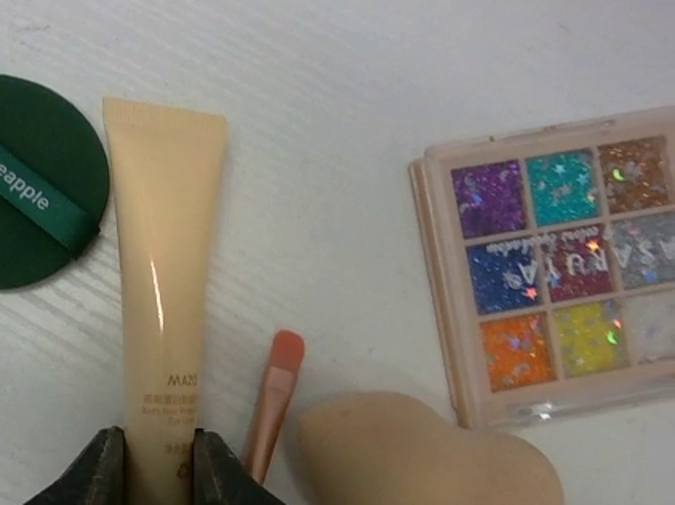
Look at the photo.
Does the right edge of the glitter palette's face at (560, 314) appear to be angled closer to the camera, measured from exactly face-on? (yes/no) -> No.
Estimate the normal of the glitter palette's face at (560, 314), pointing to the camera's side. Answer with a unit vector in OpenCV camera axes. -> [0.32, -0.17, -0.93]
